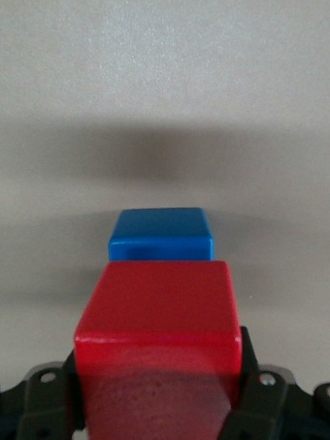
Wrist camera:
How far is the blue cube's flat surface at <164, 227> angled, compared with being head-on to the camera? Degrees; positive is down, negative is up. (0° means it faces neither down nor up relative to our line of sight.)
-68
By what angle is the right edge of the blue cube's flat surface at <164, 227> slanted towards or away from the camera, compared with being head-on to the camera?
3 degrees towards the camera
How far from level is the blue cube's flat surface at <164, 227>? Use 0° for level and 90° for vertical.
87 degrees
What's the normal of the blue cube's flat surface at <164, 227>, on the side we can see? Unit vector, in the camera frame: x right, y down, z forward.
(-0.02, -0.94, -0.35)
